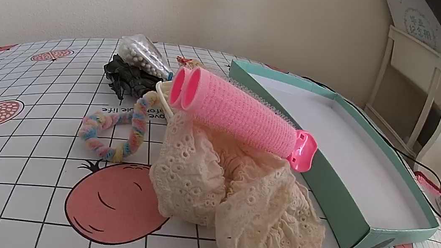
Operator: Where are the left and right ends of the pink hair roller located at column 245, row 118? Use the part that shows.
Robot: column 172, row 83 and column 313, row 161
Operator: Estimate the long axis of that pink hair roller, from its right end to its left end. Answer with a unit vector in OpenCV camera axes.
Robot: [-0.71, -0.30, -0.63]
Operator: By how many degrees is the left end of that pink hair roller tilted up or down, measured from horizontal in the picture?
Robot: 29 degrees up
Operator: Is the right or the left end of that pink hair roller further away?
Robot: right
